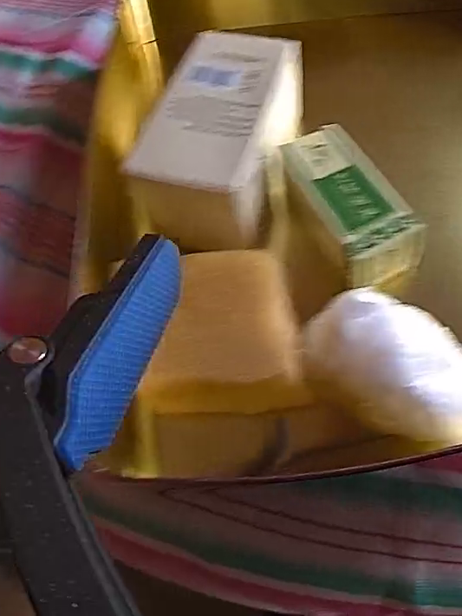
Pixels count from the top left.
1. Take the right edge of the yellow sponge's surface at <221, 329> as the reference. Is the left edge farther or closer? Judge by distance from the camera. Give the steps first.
Normal (right, down, forward): x=-0.13, y=-0.38, z=-0.92
Result: farther
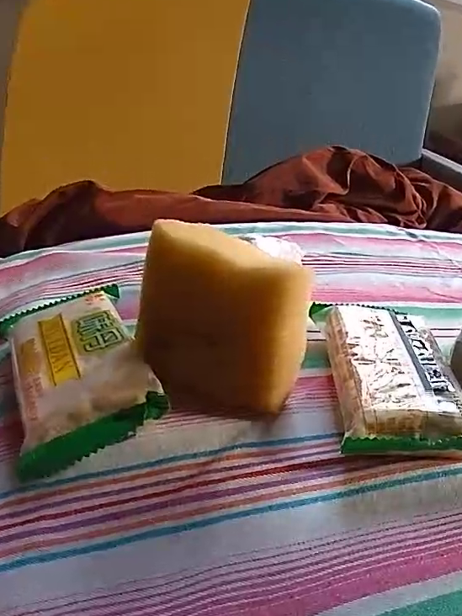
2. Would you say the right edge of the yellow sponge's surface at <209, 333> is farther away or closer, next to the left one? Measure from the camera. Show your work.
Normal (right, down, forward): x=-0.47, y=0.28, z=-0.84
Result: closer
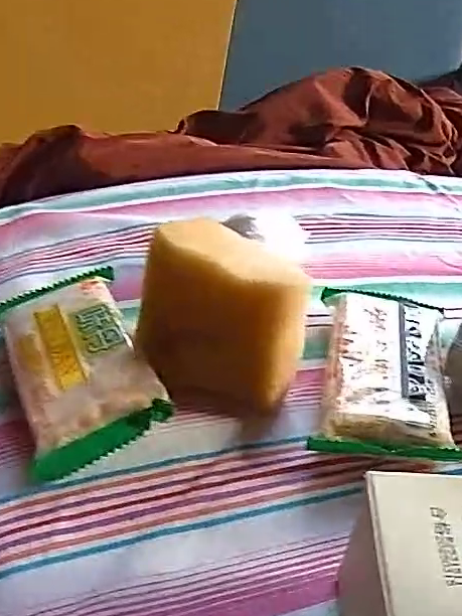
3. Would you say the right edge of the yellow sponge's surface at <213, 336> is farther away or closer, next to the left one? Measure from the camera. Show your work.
Normal (right, down, forward): x=-0.46, y=0.40, z=-0.79
Result: closer
